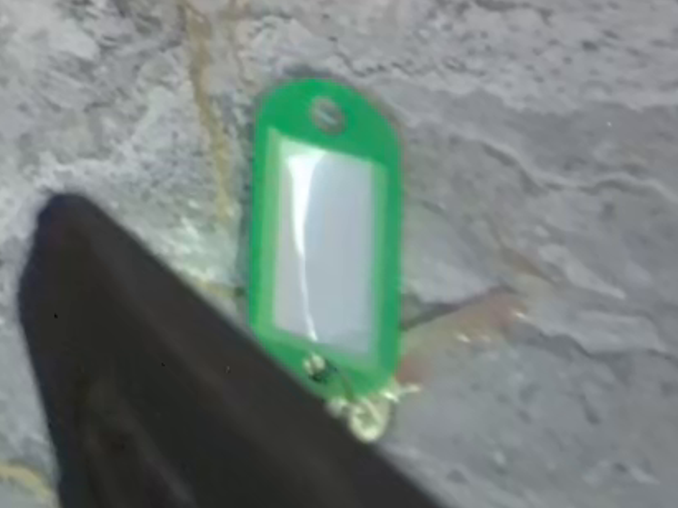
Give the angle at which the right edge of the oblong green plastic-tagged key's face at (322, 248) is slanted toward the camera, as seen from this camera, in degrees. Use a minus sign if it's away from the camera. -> -18
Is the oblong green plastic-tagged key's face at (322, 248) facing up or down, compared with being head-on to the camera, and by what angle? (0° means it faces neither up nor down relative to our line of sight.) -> 3° down.
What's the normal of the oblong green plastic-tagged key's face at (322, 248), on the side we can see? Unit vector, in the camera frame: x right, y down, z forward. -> x=0.31, y=0.05, z=-0.95
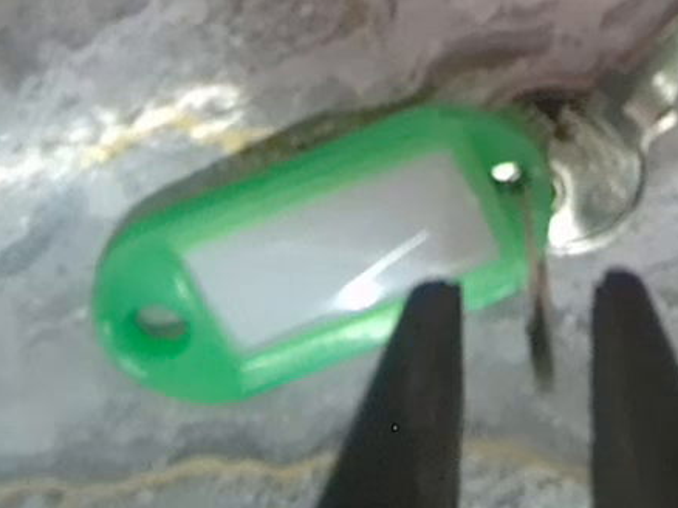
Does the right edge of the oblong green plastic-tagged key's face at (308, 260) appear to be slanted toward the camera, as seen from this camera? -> Yep.
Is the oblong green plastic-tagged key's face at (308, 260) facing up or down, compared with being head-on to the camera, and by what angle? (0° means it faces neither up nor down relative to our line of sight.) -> 43° down.
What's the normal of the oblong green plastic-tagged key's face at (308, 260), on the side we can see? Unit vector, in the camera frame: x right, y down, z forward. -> x=-0.14, y=0.67, z=-0.73
